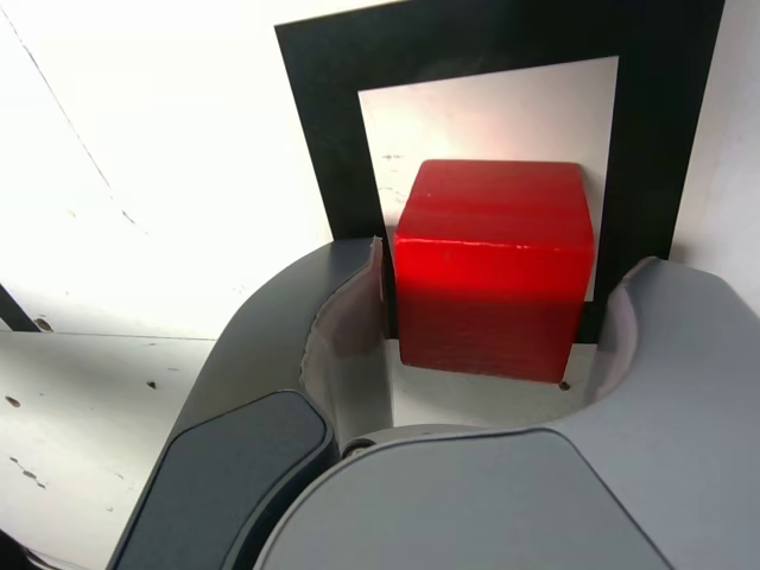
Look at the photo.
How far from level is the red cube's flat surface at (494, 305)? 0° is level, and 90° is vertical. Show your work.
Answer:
Normal (right, down, forward): [-0.27, 0.58, -0.77]
Up: [-0.23, 0.61, -0.76]
Result: 3°.
